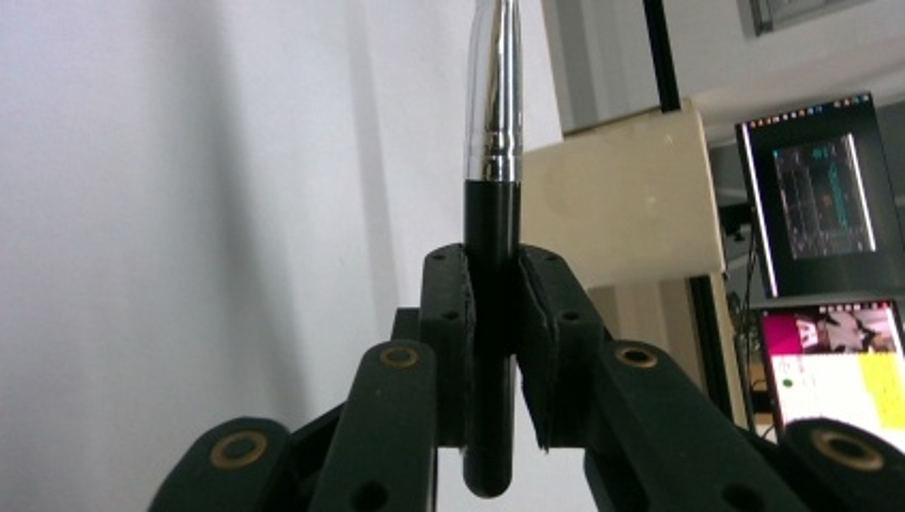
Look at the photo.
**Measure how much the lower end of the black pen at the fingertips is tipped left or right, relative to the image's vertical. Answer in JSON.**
{"direction": "none", "degrees": 0}

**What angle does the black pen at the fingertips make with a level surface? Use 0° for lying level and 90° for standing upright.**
11°

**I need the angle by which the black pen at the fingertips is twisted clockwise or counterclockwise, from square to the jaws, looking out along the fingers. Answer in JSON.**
{"direction": "none", "degrees": 0}

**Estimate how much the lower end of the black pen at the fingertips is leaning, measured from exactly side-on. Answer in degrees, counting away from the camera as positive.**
6

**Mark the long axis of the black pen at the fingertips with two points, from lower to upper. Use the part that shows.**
491,496 and 496,0

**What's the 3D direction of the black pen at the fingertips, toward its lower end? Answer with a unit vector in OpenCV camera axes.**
(0.00, 1.00, 0.09)

